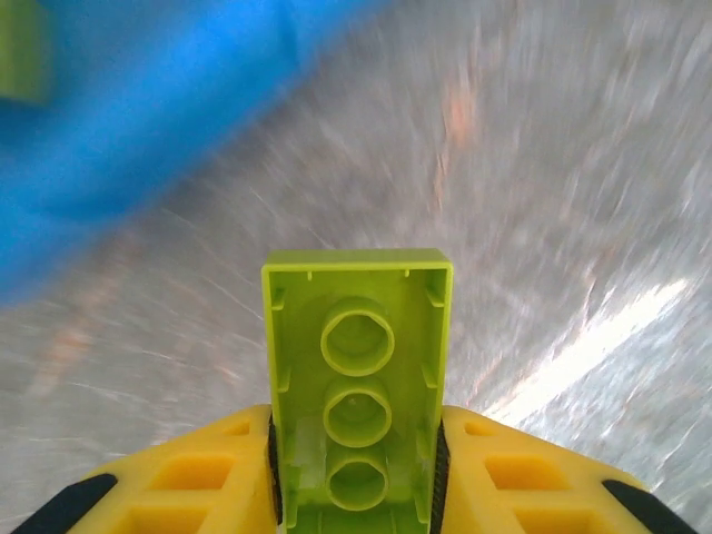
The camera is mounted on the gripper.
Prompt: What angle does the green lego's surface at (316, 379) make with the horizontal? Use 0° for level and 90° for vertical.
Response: 6 deg

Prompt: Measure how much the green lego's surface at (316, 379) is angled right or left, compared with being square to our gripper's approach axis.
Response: 3 deg right

